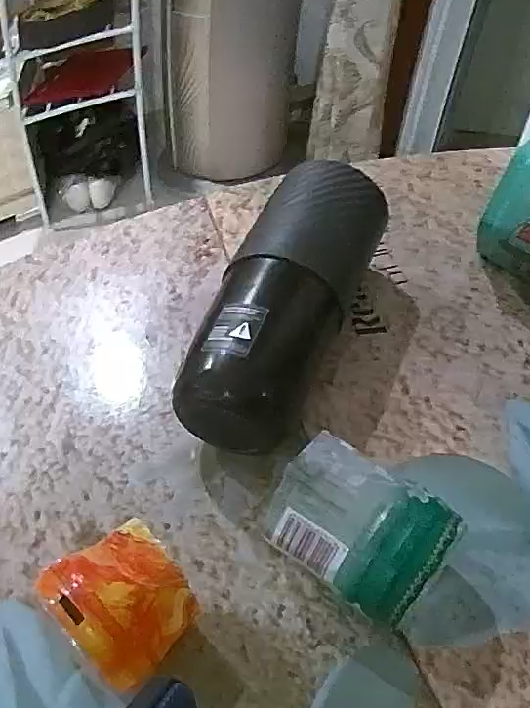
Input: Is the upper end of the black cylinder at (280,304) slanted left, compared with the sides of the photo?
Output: no
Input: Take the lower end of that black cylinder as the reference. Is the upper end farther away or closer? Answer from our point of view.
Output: farther away
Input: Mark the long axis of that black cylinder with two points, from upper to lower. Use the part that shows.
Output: (357,169) and (213,445)
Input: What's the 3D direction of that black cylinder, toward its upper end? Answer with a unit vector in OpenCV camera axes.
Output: x=0.37, y=-0.79, z=0.49
